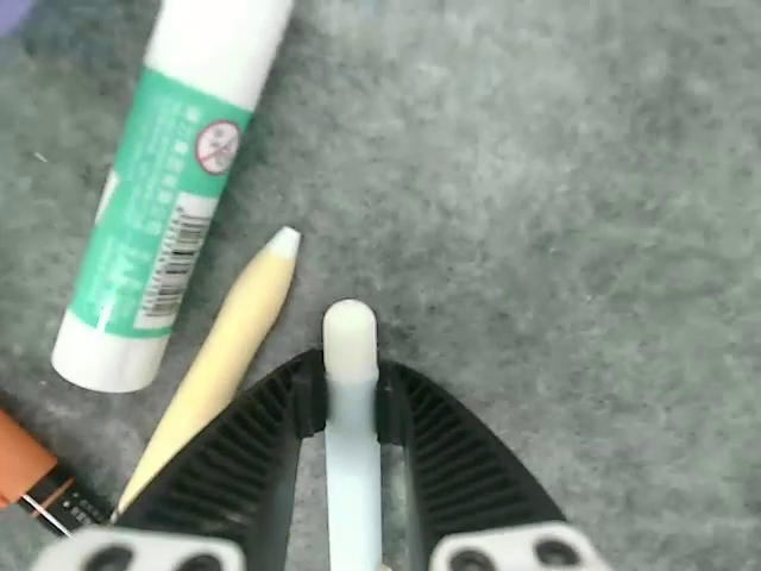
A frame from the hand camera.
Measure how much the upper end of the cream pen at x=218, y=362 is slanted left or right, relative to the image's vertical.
Right by 31 degrees
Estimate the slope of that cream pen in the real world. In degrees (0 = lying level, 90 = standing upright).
8 degrees
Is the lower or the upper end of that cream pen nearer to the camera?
The upper end
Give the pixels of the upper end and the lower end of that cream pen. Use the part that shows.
x=298, y=232 and x=125, y=514
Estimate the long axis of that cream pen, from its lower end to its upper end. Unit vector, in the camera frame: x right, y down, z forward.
(0.53, -0.85, -0.08)
